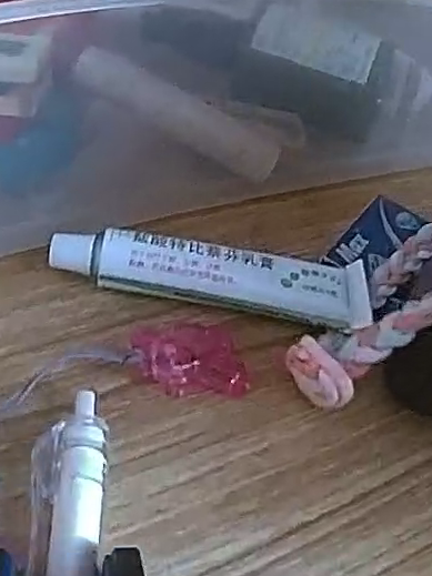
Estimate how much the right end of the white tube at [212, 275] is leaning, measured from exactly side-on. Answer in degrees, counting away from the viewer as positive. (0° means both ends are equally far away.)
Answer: 6
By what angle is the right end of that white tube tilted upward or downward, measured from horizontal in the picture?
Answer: 10 deg down.
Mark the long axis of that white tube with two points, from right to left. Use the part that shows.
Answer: [374, 307] and [49, 248]
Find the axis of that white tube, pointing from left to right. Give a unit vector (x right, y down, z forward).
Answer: [0.98, 0.17, 0.10]
